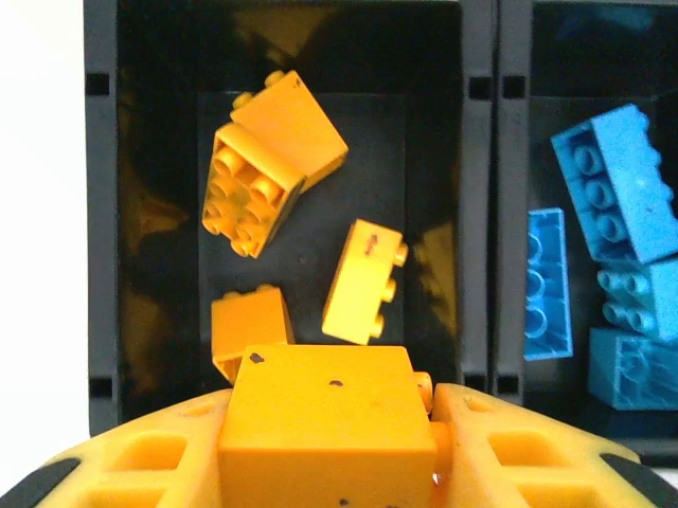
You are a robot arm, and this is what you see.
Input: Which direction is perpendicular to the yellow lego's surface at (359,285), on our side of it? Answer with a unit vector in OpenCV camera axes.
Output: [0.04, 0.03, -1.00]
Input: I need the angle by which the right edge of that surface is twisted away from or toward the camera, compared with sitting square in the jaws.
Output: away by 2°
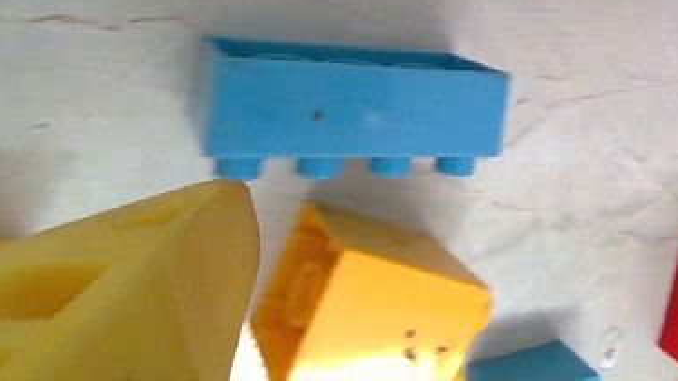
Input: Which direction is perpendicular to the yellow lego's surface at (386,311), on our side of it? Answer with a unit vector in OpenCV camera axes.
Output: [0.28, 0.31, -0.91]
